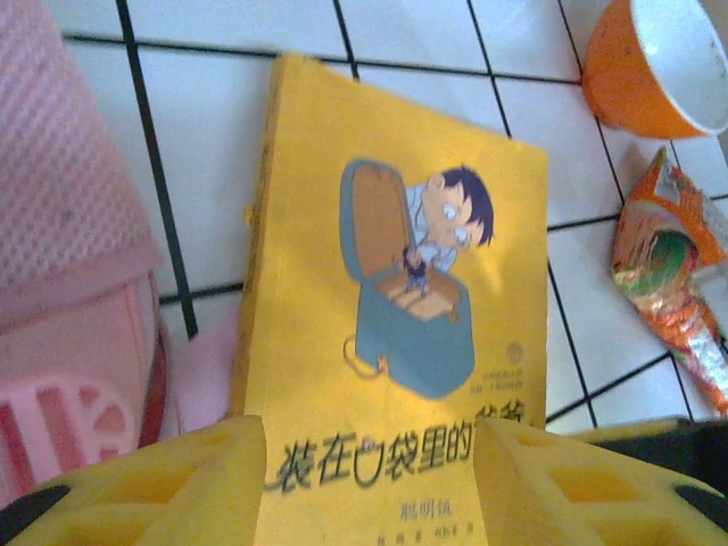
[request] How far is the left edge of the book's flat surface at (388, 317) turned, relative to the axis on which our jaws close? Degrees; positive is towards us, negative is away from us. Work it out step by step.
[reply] Normal (right, down, forward): (0.52, -0.18, -0.84)
Line between the fingertips: (1.00, 0.00, 0.00)
Result: 31
